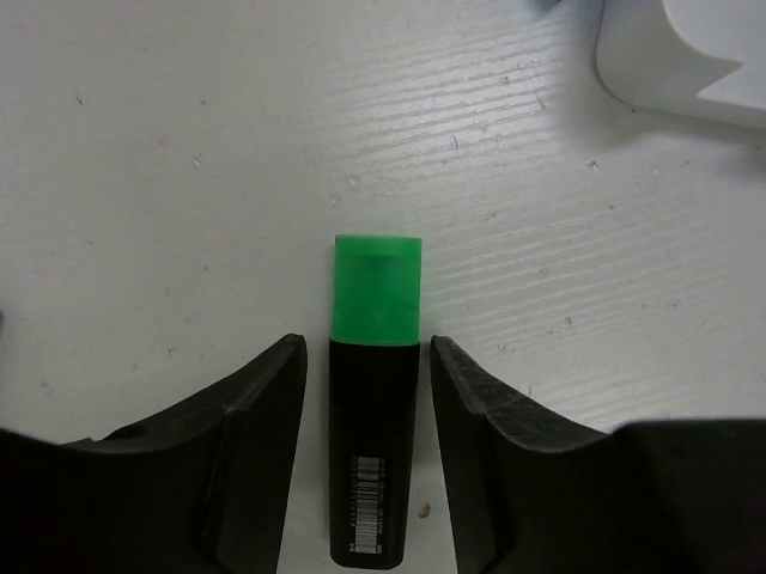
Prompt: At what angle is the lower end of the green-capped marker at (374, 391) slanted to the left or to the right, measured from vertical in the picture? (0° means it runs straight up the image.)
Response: 3° left.

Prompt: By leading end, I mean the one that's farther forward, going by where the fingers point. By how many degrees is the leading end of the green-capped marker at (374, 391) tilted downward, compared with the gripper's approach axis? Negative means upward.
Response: -44

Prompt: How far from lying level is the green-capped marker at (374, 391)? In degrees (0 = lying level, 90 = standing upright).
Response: 2°.

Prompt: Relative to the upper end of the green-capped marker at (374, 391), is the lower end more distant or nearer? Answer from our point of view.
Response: More distant.

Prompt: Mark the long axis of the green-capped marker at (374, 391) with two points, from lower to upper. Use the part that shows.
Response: (365, 567) and (381, 236)

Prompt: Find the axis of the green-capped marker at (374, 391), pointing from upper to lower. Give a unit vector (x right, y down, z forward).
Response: (-0.05, 1.00, 0.08)

